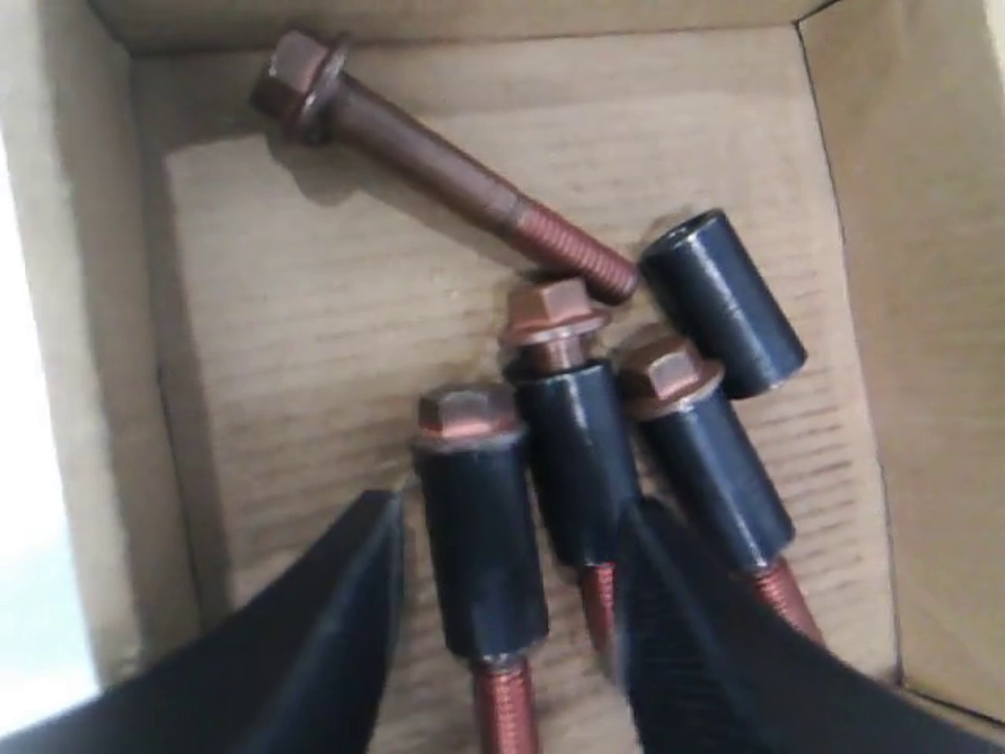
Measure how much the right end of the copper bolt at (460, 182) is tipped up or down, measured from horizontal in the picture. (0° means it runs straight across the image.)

down by 32 degrees

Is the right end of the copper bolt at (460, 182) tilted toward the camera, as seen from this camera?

no

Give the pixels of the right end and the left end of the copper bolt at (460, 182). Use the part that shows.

(634, 290) and (268, 62)

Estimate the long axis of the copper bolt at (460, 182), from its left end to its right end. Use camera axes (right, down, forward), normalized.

x=0.82, y=0.44, z=0.36

